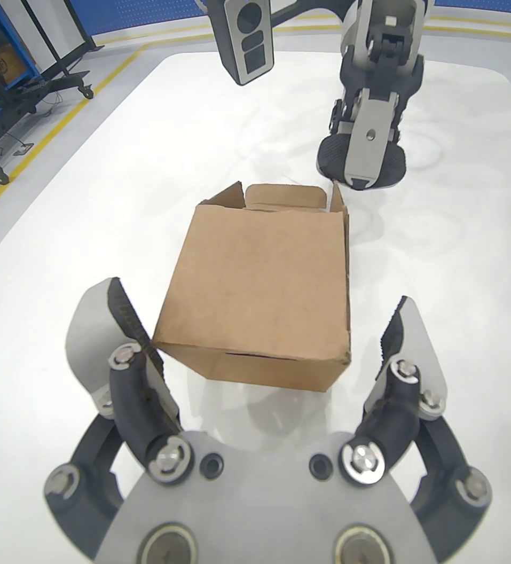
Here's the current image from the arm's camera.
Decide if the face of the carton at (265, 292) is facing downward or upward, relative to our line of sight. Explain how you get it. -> Normal (right, down, forward): (-0.09, -0.51, -0.86)
Result: Upward.
